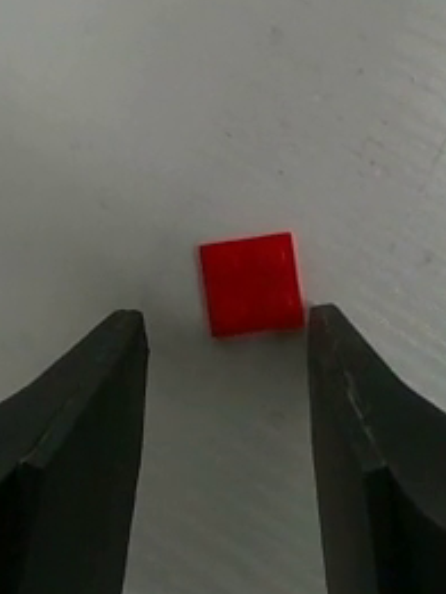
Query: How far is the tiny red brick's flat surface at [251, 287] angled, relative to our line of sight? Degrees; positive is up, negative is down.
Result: -2
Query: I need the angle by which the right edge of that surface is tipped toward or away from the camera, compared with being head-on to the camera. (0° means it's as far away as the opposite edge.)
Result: toward by 6°
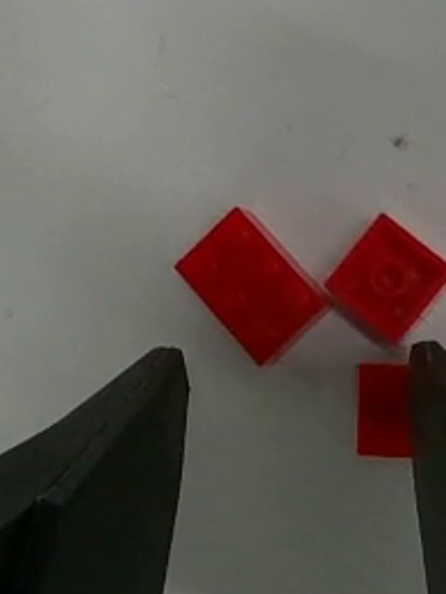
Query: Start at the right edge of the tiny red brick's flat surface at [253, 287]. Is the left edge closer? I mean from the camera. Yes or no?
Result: no
